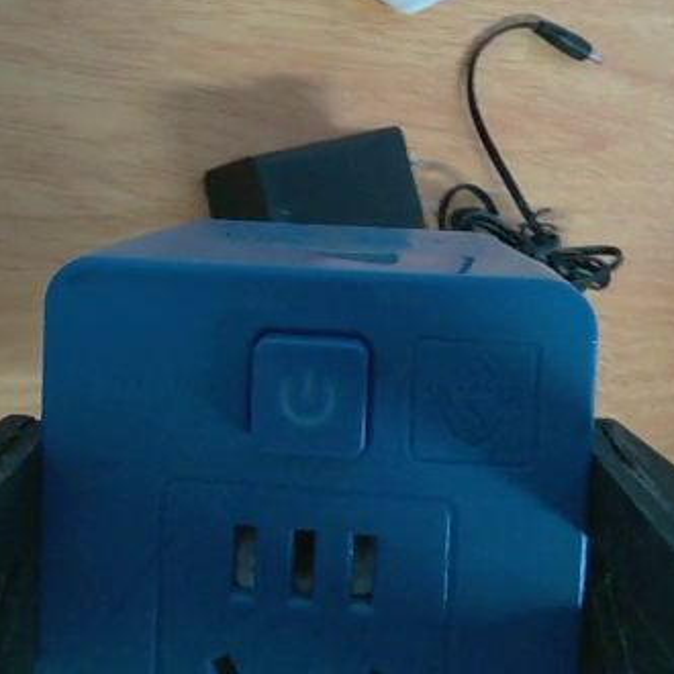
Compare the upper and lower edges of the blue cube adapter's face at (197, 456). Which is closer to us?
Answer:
The upper edge.
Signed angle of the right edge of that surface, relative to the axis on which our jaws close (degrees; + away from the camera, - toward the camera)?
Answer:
-3
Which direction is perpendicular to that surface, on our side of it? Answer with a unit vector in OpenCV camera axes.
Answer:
(-0.01, 0.17, -0.98)
